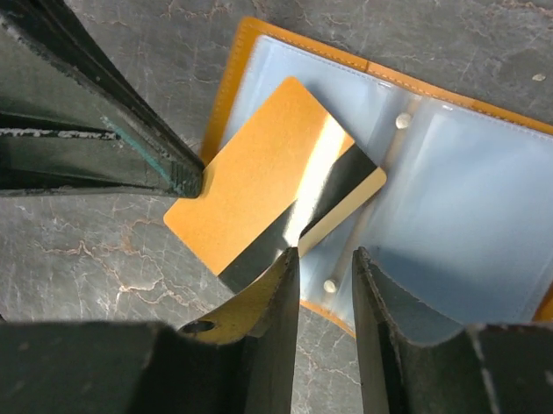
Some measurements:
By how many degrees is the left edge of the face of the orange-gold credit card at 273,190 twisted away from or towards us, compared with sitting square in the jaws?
Away by 13 deg

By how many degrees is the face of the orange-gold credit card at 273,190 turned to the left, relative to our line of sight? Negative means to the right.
21

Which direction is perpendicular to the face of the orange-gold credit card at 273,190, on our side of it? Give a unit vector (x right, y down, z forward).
(-0.35, 0.22, -0.91)

